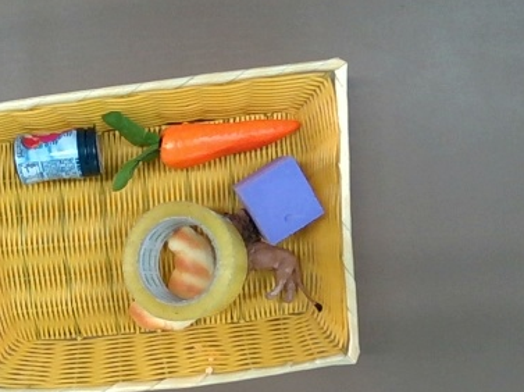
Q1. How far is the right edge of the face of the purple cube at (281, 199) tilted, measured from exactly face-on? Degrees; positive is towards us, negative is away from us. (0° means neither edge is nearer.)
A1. -3

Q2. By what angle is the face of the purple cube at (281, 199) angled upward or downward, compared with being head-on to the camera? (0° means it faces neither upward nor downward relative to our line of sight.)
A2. 2 deg down

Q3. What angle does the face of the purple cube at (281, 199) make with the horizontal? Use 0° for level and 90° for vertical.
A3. 9 deg

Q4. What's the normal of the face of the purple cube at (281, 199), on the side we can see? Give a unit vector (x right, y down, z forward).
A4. (0.01, 0.03, -1.00)

